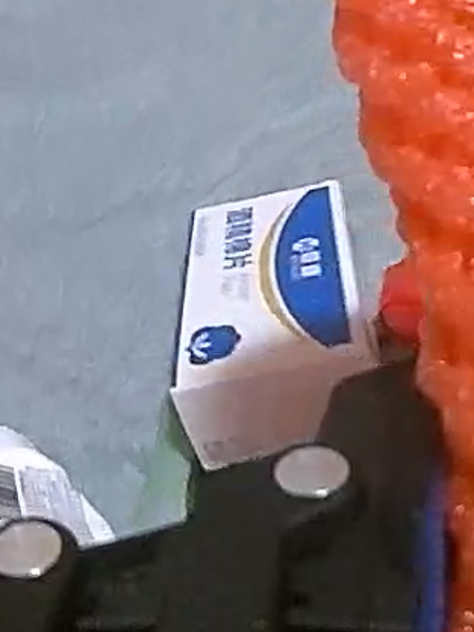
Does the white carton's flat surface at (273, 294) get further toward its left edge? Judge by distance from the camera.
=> Yes
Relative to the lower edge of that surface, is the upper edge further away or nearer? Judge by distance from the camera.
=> Further away
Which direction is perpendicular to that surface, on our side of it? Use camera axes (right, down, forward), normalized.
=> x=-0.28, y=-0.80, z=-0.53
